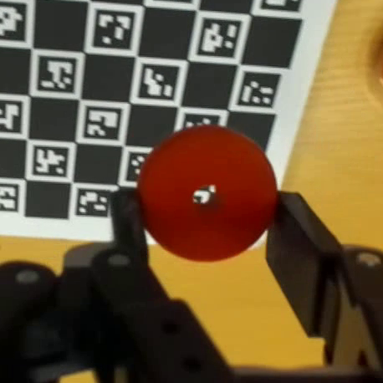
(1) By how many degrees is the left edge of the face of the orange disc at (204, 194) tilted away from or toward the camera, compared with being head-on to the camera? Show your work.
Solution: Normal (right, down, forward): [0.13, 0.23, -0.96]
Result: 9 degrees toward
